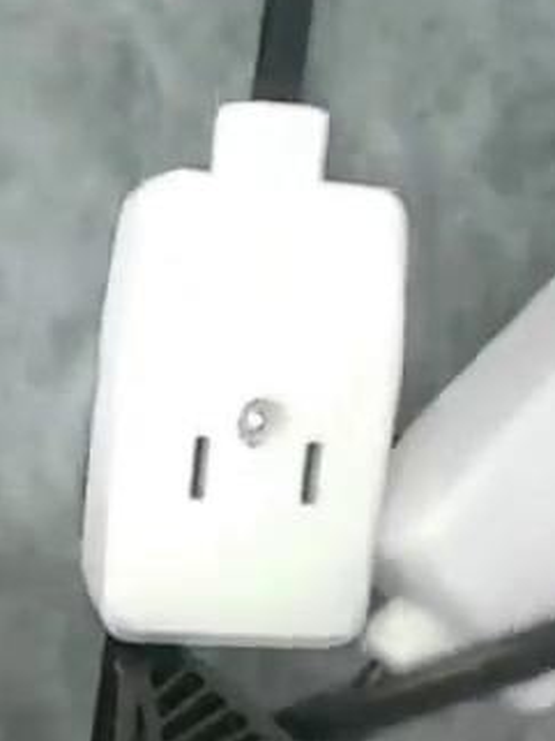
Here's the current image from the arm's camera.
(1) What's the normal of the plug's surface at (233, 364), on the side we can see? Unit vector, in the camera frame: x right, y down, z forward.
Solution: x=0.29, y=-0.01, z=-0.96
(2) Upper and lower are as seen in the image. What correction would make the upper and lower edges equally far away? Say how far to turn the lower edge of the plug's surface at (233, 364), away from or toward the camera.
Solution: Turn it away from the camera by 1°
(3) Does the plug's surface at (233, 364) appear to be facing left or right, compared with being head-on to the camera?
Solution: Right
